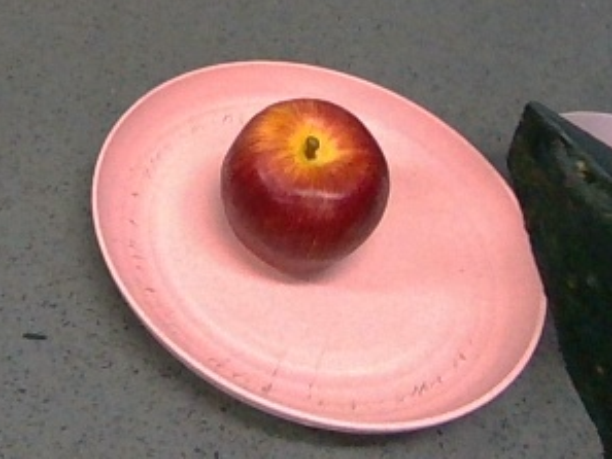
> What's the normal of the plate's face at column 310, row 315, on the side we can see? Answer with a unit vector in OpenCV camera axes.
(0.22, -0.63, -0.75)
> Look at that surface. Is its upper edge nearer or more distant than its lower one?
More distant.
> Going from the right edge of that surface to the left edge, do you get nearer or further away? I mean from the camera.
Nearer.
